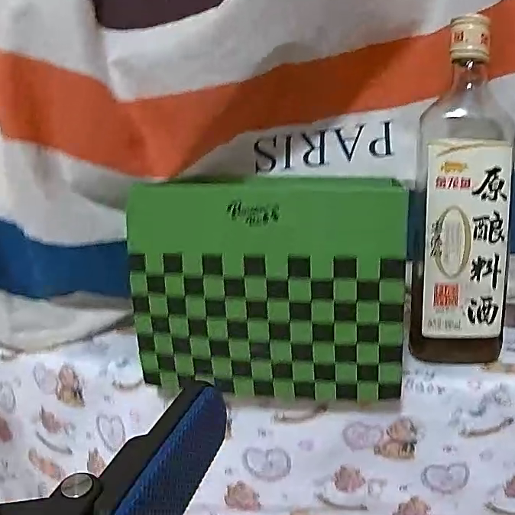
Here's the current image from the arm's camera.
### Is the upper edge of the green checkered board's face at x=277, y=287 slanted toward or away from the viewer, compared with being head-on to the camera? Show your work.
Normal (right, down, forward): [-0.23, 0.22, -0.95]
Result: Toward.

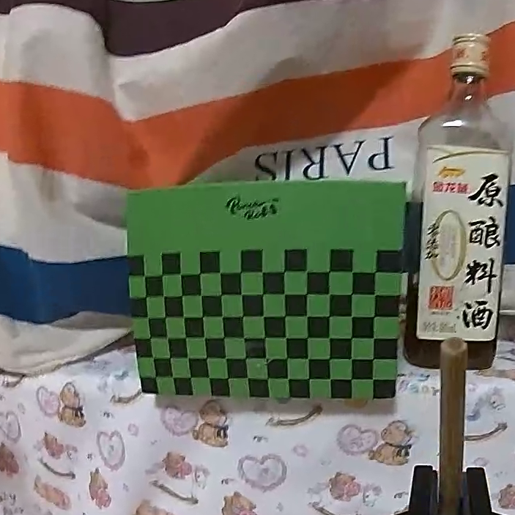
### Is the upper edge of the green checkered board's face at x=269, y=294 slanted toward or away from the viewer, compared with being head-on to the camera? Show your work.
Normal (right, down, forward): [-0.23, 0.12, -0.96]
Result: Toward.

